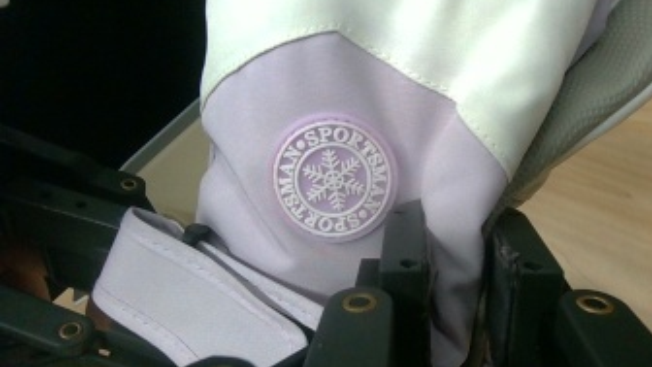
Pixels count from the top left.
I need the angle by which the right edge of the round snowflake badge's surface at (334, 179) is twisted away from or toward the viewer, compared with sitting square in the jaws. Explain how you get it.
Normal (right, down, forward): x=-0.18, y=0.16, z=-0.97
Line between the fingertips: x=0.98, y=0.00, z=-0.19
Result: away by 1 degree
